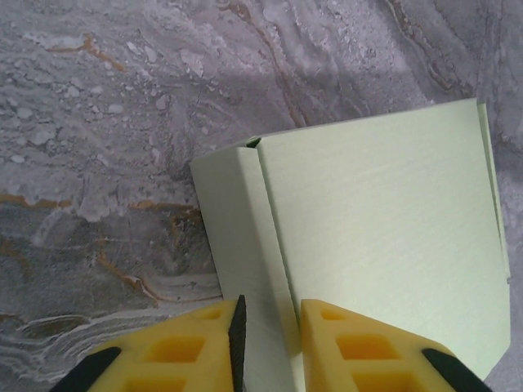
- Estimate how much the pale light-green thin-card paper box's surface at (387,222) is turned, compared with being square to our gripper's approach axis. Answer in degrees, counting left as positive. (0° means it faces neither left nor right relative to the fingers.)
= -37
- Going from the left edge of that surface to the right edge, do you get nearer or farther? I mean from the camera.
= Farther.
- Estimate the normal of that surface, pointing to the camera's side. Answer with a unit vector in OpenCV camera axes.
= [0.54, -0.04, -0.84]
